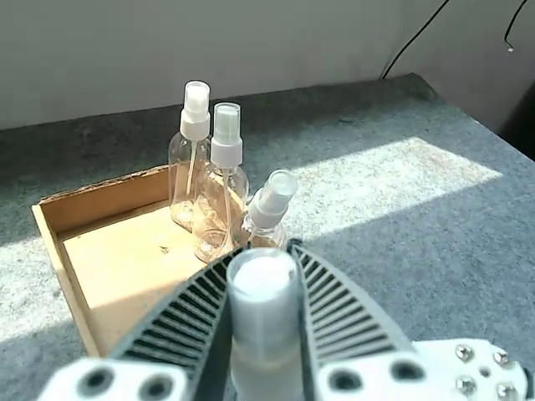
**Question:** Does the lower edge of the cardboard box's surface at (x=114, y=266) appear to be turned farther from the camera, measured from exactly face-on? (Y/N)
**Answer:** N

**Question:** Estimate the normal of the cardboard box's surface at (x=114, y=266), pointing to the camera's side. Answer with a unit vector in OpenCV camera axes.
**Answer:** [0.20, -0.69, -0.70]

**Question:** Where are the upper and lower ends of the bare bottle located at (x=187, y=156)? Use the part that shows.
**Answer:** (x=201, y=81) and (x=174, y=228)

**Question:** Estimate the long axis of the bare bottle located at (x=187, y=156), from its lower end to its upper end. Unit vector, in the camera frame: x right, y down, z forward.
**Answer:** [0.28, -0.67, -0.69]

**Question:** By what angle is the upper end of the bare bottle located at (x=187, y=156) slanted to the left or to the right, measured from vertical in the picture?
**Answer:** 10 degrees to the right

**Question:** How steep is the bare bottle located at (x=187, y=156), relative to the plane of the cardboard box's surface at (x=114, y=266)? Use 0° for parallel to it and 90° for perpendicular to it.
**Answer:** 85 degrees

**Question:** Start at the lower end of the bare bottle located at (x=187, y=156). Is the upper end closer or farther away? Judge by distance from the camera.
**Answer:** closer

